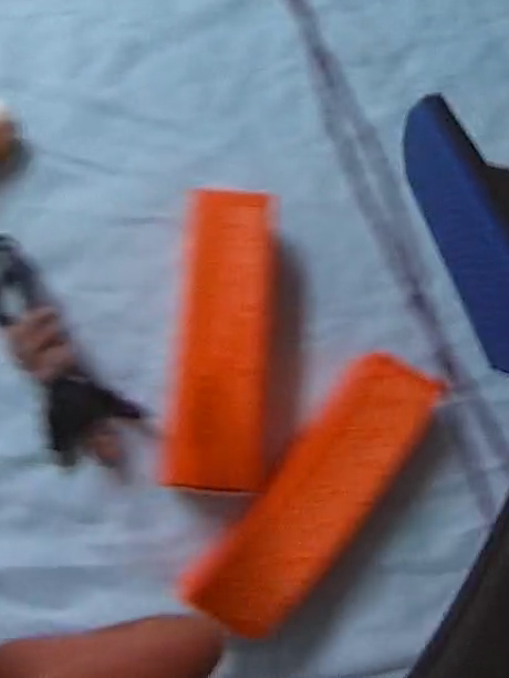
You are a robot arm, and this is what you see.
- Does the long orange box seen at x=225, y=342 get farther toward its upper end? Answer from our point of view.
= Yep
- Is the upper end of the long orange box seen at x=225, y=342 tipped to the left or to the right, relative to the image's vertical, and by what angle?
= 6 degrees right
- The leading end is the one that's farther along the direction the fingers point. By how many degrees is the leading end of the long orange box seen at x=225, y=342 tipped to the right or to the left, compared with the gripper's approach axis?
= 8 degrees right
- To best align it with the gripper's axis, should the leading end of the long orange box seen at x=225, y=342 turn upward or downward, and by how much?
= Turn it 32 degrees down
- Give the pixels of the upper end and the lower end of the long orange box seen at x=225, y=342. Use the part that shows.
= x=238, y=191 and x=208, y=490
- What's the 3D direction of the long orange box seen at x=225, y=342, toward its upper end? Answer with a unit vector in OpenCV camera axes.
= [0.07, -0.98, 0.16]
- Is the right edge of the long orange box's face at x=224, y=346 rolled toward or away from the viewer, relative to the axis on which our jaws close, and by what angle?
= 0 degrees
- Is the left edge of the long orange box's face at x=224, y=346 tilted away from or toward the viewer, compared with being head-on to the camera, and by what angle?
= 3 degrees toward
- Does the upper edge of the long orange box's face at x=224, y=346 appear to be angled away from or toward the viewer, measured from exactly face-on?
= Away
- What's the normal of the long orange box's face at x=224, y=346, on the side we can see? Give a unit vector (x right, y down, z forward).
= [0.10, -0.16, -0.98]
